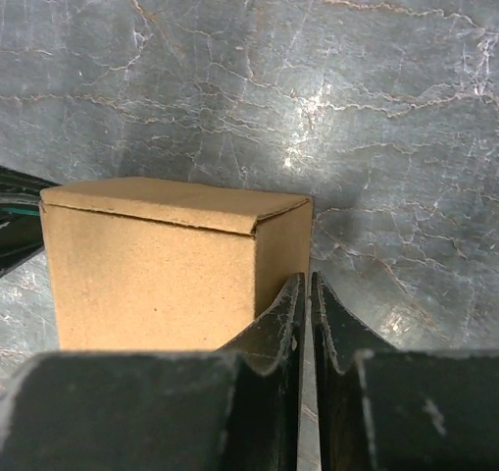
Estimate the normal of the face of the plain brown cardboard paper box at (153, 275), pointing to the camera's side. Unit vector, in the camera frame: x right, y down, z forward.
[-0.43, 0.27, -0.86]
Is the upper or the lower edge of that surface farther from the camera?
the lower edge
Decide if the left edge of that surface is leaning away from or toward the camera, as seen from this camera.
away from the camera
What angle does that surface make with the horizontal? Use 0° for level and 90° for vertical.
2°
